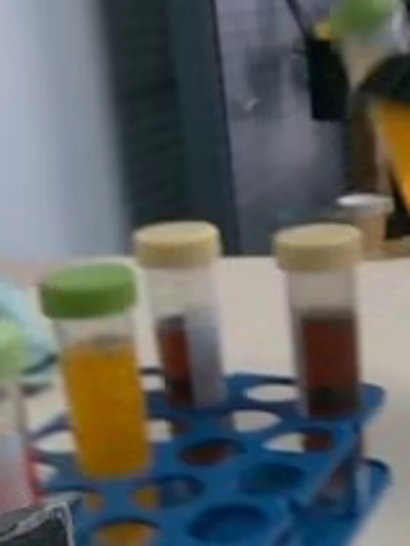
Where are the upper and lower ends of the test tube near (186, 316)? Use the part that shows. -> (172, 221) and (199, 408)
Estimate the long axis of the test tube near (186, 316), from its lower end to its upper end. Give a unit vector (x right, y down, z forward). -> x=-0.13, y=-0.97, z=-0.19
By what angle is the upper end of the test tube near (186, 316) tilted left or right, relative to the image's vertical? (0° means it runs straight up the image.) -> 8° left
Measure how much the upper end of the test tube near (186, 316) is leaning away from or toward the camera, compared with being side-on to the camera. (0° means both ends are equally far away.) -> 13° toward
